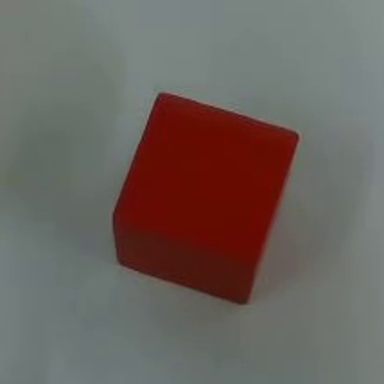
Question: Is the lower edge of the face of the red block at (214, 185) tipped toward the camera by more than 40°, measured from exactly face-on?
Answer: No.

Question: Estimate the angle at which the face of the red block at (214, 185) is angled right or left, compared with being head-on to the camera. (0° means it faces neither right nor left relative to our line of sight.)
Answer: Right by 3°.

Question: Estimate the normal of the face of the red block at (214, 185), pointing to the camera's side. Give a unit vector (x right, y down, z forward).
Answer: [0.03, -0.39, -0.92]

